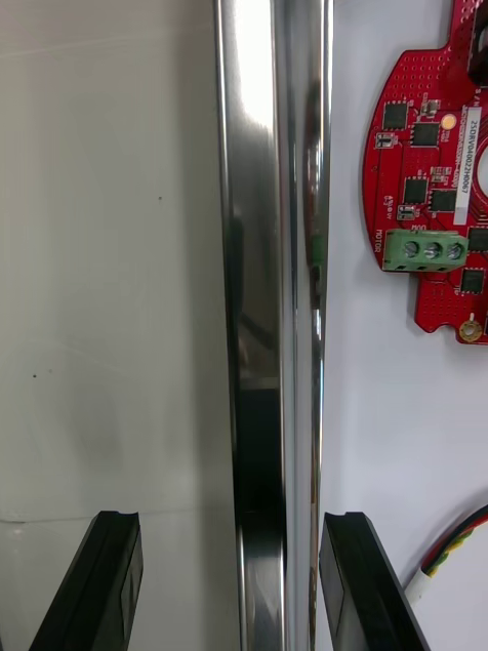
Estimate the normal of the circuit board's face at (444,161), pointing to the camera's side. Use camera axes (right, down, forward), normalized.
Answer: [-0.09, 0.22, -0.97]
